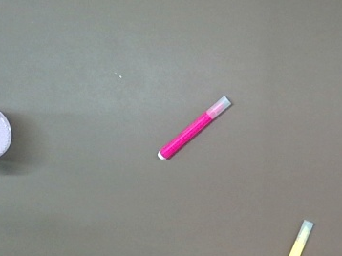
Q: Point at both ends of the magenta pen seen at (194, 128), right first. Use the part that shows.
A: (228, 99) and (159, 158)
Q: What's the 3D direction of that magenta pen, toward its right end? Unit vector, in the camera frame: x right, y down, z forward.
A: x=0.74, y=-0.65, z=-0.19
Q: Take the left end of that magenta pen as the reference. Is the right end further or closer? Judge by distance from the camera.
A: Closer
